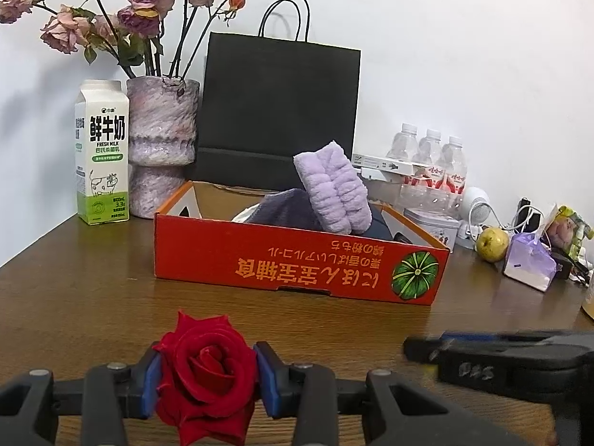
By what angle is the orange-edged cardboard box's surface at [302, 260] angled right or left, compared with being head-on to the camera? 8 degrees right
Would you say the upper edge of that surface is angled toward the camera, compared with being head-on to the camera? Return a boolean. true
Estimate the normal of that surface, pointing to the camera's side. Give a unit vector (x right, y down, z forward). [0.12, 0.30, -0.95]
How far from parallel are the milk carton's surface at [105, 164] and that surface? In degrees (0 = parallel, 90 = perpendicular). 40 degrees
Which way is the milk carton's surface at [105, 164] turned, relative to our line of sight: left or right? right
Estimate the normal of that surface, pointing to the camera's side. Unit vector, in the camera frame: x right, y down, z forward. [0.72, 0.26, -0.64]
